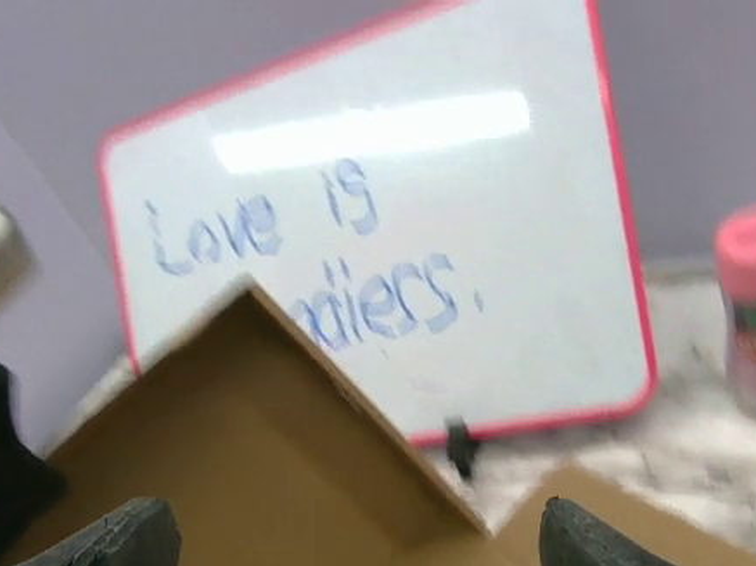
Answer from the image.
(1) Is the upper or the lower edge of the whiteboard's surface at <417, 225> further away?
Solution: The upper edge
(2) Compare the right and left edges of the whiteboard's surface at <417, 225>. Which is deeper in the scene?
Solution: The left edge
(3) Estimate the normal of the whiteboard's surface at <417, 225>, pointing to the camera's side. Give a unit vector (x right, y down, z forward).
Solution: [-0.42, -0.08, -0.90]
